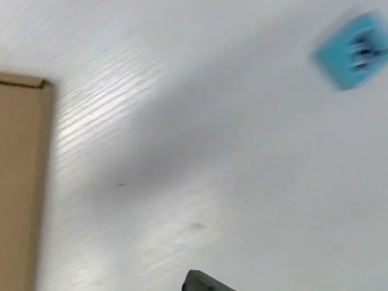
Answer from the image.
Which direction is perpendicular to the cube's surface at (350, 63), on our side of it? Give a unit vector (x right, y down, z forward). x=-0.47, y=0.49, z=-0.73
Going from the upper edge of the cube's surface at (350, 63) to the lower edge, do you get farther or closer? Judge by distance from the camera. Farther
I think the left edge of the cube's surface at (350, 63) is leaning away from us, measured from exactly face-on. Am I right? Yes
